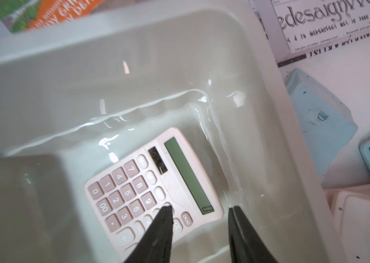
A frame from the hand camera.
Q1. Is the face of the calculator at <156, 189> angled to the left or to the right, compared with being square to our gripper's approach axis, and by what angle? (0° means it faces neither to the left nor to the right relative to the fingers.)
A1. left by 2 degrees

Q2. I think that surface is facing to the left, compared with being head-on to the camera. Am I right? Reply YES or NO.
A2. YES

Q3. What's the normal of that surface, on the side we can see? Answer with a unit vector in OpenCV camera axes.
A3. [-0.16, 0.01, -0.99]

